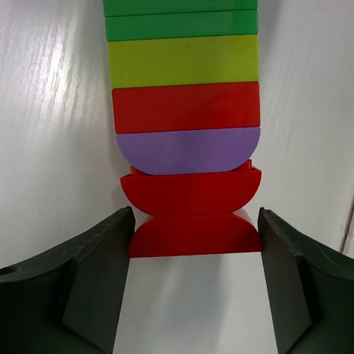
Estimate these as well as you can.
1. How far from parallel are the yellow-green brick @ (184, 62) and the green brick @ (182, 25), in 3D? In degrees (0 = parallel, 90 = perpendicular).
1°
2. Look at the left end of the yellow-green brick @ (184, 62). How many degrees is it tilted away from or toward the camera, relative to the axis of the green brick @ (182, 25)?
0°
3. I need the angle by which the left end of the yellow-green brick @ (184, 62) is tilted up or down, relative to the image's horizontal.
Down by 2°
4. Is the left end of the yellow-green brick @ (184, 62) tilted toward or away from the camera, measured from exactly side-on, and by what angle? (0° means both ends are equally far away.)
Away by 3°
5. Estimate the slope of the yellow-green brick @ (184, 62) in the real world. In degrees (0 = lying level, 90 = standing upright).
22°
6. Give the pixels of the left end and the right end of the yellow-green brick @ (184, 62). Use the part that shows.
(109, 65) and (258, 60)
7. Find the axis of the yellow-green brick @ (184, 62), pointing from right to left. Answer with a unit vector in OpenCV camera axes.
[-1.00, 0.04, 0.09]
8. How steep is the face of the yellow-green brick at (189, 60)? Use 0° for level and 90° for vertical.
22°
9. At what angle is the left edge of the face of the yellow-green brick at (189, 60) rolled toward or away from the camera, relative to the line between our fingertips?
Toward by 2°
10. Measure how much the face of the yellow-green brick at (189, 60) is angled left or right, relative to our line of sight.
Left by 2°
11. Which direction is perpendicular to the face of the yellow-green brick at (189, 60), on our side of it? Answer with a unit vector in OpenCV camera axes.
[-0.08, 0.17, -0.98]
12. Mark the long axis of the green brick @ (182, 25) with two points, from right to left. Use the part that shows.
(257, 23) and (105, 29)
